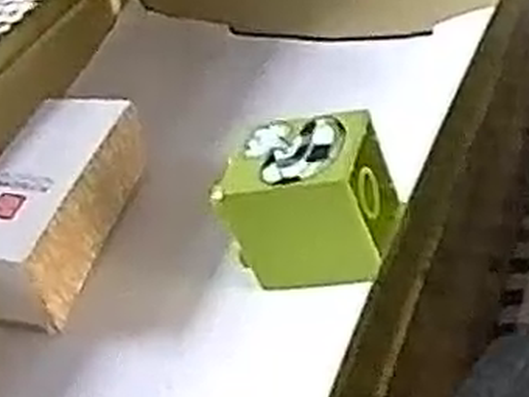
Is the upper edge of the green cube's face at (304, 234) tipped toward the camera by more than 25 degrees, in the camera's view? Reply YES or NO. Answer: YES
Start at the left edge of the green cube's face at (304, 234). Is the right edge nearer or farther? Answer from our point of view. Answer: Nearer.
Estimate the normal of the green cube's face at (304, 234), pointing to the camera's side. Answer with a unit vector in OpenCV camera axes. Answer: (-0.27, 0.59, -0.76)
